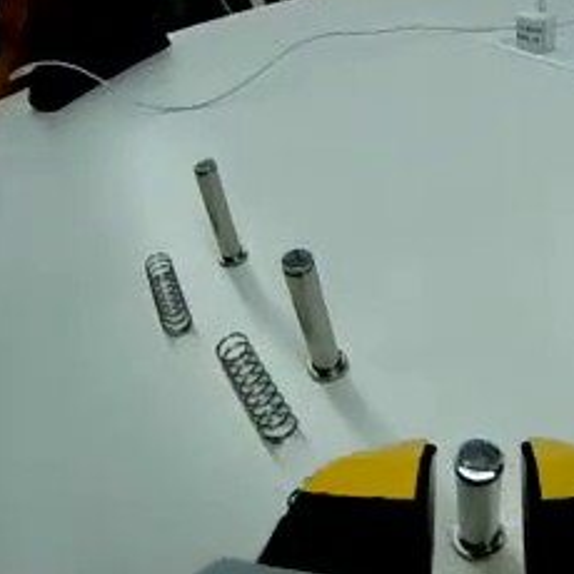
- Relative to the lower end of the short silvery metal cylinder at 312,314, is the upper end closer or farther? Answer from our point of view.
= Closer.
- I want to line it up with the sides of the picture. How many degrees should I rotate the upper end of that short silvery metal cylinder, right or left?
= Turn it 16° right.
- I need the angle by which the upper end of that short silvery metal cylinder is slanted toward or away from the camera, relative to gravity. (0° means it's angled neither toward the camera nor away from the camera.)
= 0°.
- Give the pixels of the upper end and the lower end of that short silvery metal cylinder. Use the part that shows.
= 294,249 and 332,379
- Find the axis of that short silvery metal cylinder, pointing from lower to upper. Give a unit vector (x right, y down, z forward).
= [-0.22, -0.73, -0.65]
